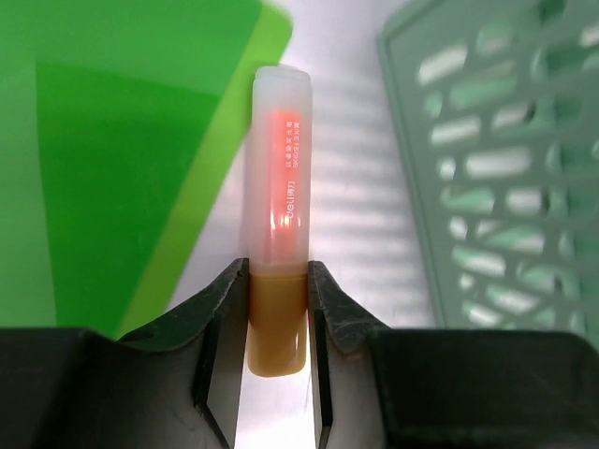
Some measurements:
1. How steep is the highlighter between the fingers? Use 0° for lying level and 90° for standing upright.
3 deg
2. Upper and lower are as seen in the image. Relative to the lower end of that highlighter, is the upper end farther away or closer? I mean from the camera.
closer
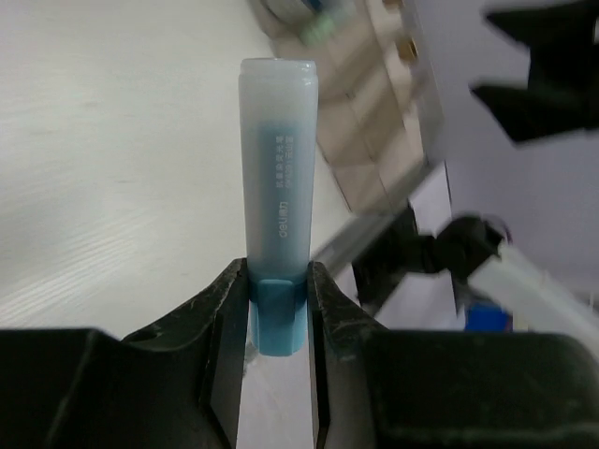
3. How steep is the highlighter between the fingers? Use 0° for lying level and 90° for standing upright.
17 deg
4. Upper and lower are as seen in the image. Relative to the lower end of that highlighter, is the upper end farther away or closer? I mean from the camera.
closer
